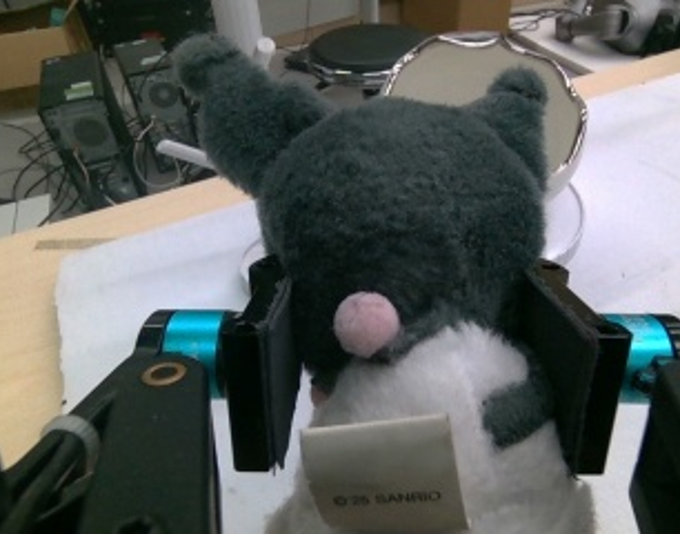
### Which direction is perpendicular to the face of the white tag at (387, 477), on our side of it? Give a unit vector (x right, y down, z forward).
(-0.10, 0.18, -0.98)

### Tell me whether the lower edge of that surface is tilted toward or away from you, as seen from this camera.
Away.

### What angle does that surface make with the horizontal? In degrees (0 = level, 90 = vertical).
57 degrees.

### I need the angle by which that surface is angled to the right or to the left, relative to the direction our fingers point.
4 degrees left.

